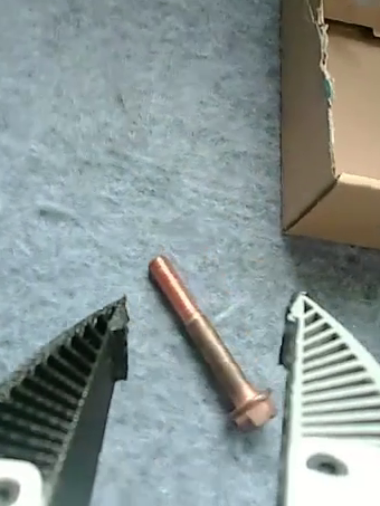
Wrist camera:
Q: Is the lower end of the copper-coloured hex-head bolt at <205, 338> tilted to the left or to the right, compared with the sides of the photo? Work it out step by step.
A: Ends: lower <262, 425>; upper <154, 258>
Result: right
